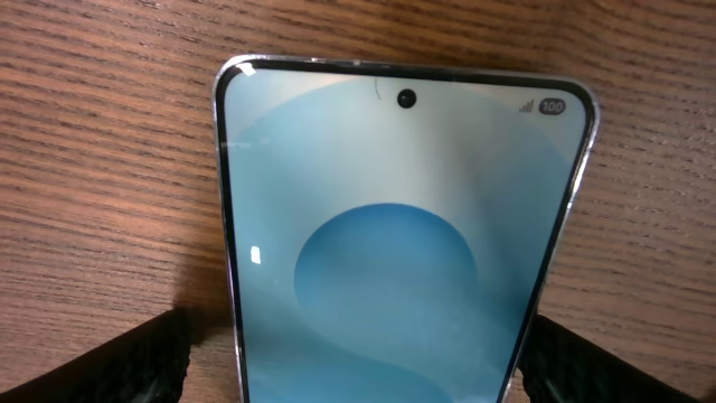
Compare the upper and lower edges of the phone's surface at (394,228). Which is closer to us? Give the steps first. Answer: Normal (right, down, forward): (0.00, 0.40, -0.92)
Result: Upper
